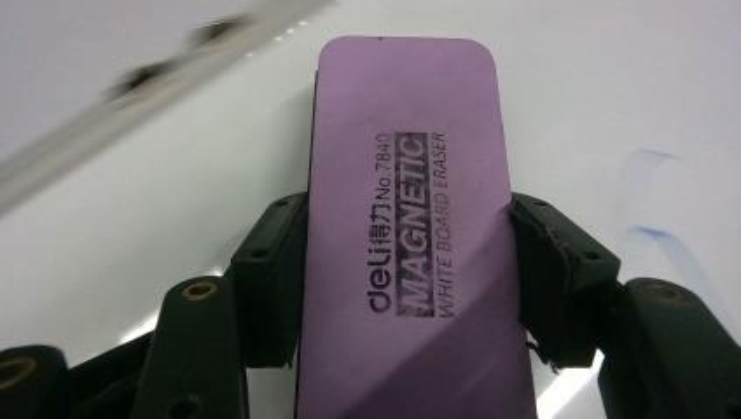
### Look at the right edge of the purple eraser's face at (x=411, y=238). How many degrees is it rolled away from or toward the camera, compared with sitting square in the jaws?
away from the camera by 2°

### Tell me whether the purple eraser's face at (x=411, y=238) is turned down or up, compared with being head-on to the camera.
up

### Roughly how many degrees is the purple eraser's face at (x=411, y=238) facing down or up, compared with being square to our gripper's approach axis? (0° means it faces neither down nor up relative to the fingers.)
up by 35°

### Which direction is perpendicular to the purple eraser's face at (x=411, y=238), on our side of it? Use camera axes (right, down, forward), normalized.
x=0.03, y=-0.30, z=-0.95

